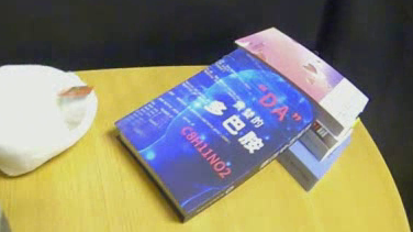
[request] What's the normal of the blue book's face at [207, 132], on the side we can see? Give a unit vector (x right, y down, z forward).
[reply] x=0.10, y=-0.61, z=-0.78
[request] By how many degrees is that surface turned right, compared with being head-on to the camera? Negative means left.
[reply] 8
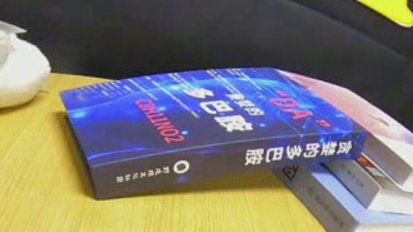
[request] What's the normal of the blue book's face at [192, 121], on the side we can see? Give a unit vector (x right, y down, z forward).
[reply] x=0.03, y=-0.88, z=-0.48
